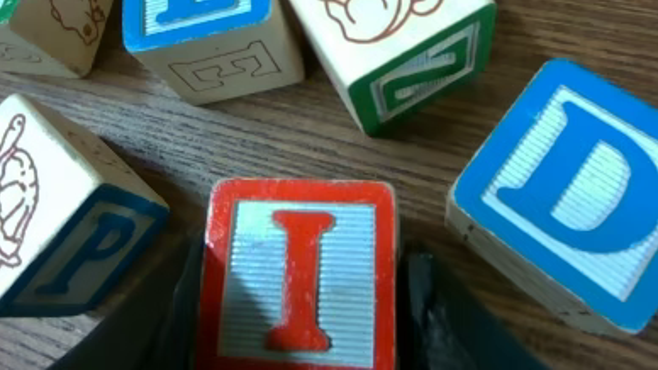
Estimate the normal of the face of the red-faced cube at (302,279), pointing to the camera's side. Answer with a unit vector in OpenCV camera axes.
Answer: [-0.07, -0.20, -0.98]
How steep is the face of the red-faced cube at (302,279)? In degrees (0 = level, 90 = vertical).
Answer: 6 degrees.
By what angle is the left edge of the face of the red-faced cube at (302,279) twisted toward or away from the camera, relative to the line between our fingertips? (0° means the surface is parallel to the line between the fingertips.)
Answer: 6 degrees away.
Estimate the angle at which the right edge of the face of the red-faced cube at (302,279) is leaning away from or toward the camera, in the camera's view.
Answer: 7 degrees toward.
